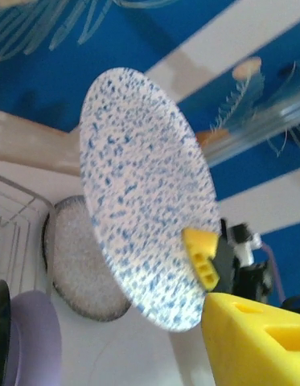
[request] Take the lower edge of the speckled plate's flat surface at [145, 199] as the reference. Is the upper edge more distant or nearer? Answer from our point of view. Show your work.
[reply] Normal (right, down, forward): x=0.85, y=-0.24, z=-0.48
Result: More distant.
